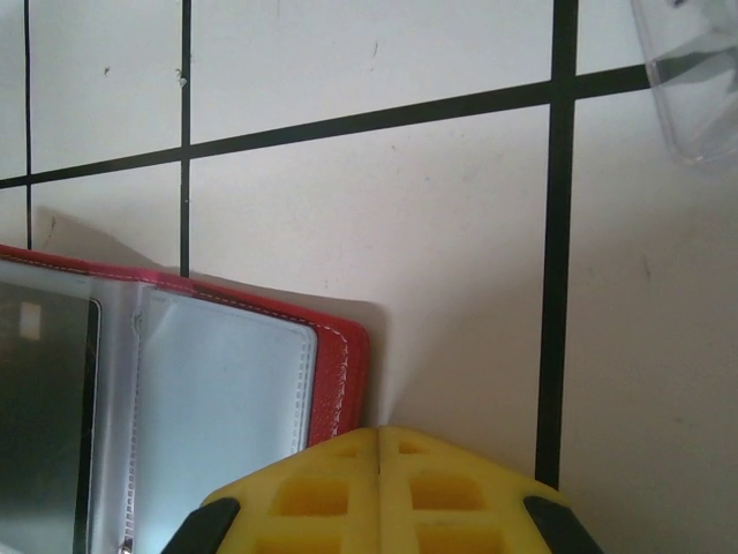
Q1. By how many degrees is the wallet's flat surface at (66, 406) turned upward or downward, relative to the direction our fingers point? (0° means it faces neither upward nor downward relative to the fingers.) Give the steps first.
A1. Normal (right, down, forward): [-0.45, 0.02, -0.89]
Fingers: [0.00, -0.44, 0.90]
Result: upward by 25°

